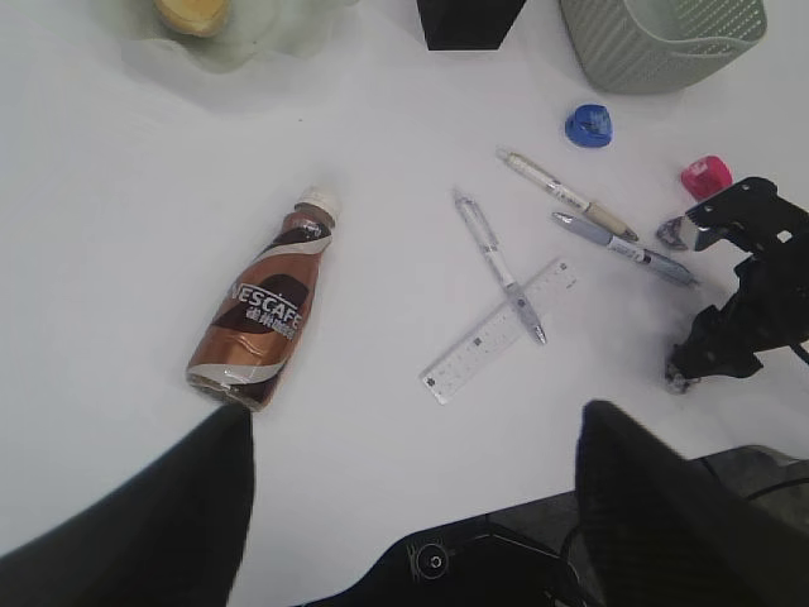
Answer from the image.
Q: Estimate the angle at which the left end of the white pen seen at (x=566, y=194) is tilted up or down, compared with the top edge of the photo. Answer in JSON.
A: {"direction": "up", "degrees": 33}
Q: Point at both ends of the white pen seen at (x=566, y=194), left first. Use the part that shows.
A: (x=497, y=150) and (x=637, y=239)
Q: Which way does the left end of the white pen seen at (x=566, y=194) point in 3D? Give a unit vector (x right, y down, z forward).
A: (-0.85, -0.53, -0.05)
